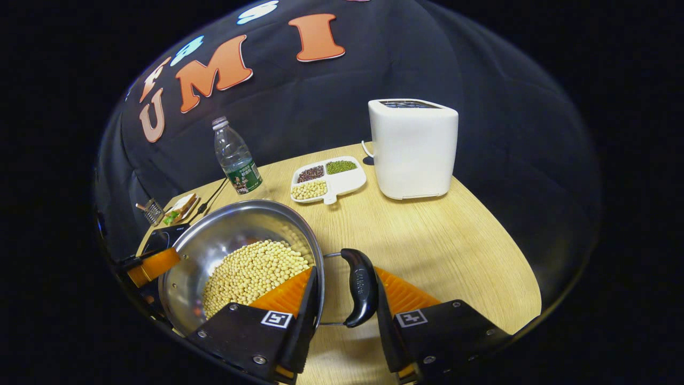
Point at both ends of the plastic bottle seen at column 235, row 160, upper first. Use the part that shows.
column 217, row 118 and column 259, row 201
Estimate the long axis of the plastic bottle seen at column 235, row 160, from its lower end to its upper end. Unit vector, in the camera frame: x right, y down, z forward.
x=-0.28, y=-0.84, z=-0.46
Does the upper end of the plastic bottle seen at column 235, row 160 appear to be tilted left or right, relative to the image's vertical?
Left.
